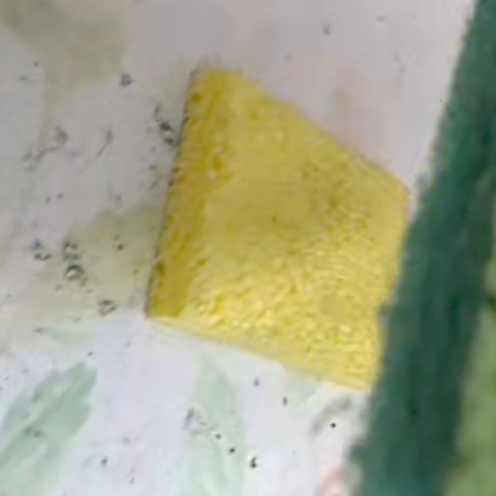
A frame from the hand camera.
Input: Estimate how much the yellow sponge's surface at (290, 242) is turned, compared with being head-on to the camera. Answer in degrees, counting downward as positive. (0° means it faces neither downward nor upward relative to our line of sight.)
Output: -2
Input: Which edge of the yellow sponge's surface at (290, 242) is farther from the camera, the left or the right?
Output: right
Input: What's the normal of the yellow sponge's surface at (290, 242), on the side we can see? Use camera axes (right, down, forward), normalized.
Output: [0.78, -0.01, -0.63]
